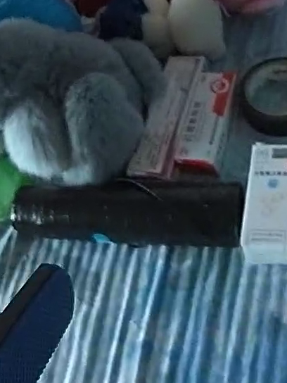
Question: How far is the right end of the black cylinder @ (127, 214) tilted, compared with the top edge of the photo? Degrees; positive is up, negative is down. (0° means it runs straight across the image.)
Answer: 1

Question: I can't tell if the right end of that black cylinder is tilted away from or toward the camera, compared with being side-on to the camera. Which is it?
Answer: Toward.

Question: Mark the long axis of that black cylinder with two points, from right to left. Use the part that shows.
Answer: (244, 210) and (11, 215)

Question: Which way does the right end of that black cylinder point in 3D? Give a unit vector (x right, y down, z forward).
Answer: x=0.93, y=-0.04, z=-0.37

